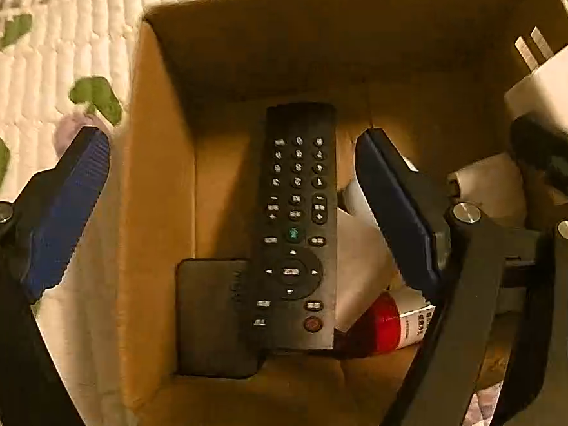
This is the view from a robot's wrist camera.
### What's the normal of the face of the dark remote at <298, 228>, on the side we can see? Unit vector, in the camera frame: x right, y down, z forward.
(-0.09, -0.45, -0.89)

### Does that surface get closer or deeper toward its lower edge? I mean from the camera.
Closer

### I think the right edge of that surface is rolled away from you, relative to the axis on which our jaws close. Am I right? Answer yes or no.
No

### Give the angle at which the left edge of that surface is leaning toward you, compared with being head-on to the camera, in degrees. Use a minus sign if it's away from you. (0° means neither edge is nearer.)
-4

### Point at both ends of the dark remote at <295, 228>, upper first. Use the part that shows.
<299, 103> and <287, 350>

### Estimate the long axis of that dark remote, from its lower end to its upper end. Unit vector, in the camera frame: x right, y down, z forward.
(0.04, -0.90, 0.44)

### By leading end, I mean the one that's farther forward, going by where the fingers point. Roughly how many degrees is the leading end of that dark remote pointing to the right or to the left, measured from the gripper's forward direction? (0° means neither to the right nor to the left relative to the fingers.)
8 degrees right

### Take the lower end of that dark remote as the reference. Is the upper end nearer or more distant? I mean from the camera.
More distant

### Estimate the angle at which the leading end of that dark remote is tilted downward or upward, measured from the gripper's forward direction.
22 degrees up

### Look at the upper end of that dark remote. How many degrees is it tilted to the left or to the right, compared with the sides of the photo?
3 degrees right

